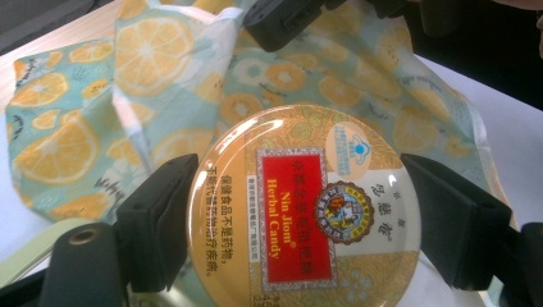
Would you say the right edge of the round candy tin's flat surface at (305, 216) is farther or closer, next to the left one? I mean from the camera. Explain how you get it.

Normal (right, down, forward): (0.08, -0.24, -0.97)
Result: Farther

